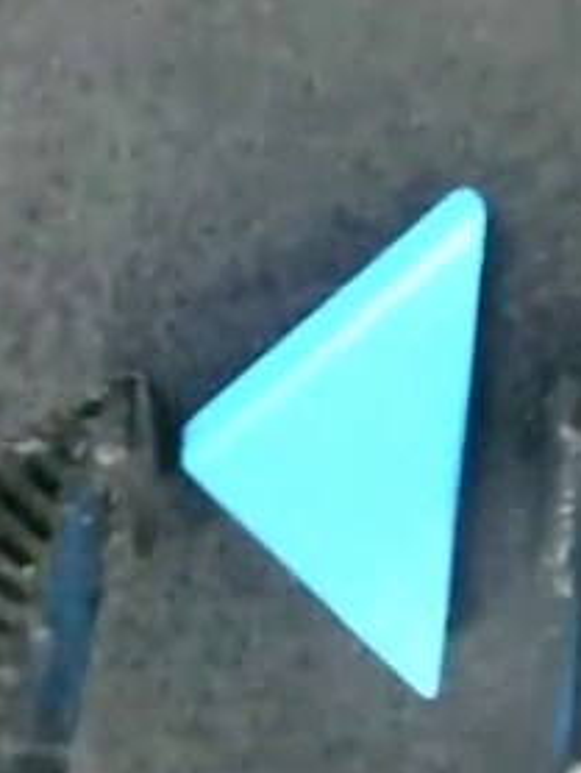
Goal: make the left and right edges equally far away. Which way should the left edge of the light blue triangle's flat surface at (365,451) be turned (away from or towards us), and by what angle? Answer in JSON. {"turn": "away", "degrees": 7}
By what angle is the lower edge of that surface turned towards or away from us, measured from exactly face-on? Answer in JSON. {"direction": "away", "degrees": 27}
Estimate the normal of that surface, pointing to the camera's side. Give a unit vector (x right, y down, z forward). (0.06, 0.41, -0.91)
